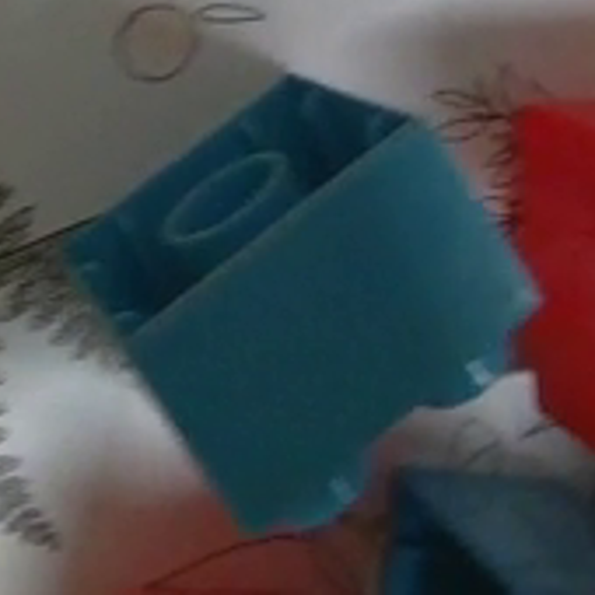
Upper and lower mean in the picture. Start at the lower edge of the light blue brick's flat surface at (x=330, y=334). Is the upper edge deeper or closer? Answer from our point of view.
Closer
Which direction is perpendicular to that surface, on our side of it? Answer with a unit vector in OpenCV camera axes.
[0.14, 0.27, -0.95]
